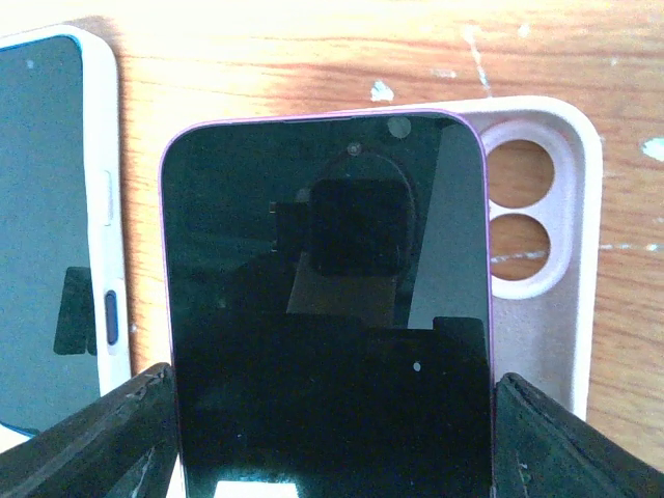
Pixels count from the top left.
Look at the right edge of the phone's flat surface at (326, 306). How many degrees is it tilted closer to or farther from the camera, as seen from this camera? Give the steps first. Normal (right, down, forward): (-0.12, 0.01, -0.99)
Result: closer by 8°
